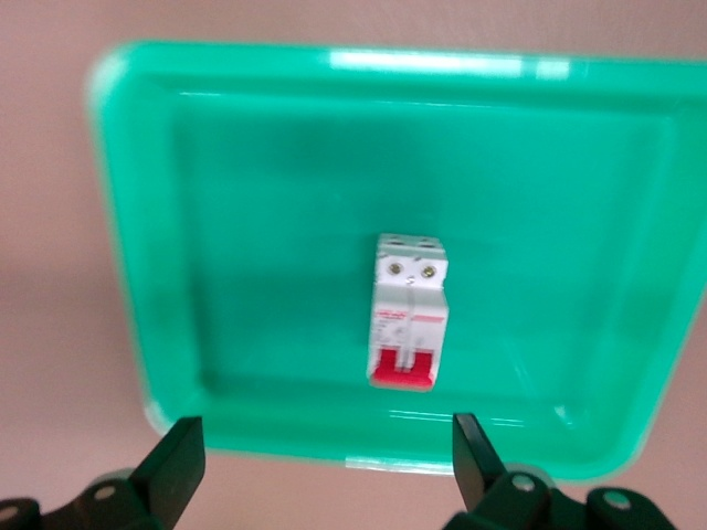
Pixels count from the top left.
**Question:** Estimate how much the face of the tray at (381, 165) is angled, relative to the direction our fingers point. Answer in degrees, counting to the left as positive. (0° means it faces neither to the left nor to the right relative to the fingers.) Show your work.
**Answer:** Normal (right, down, forward): (-0.07, 0.39, -0.92)
Fingers: (0.00, -0.11, 0.99)
Result: 5

